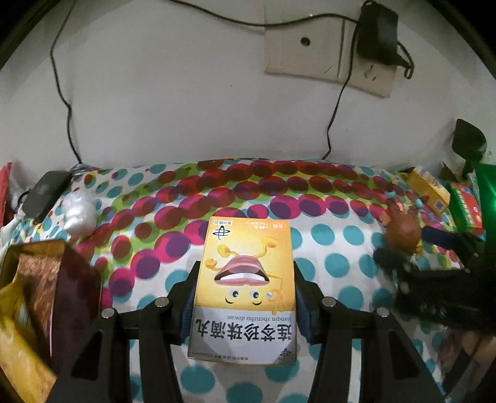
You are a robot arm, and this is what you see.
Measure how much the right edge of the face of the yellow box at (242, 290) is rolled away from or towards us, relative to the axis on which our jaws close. 4° towards
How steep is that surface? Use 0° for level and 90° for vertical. 4°
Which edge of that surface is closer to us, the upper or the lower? lower
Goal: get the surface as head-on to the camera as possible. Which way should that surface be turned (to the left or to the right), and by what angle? turn it 4° right
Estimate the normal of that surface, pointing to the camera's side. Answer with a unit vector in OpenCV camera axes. x=-0.04, y=-0.73, z=-0.68
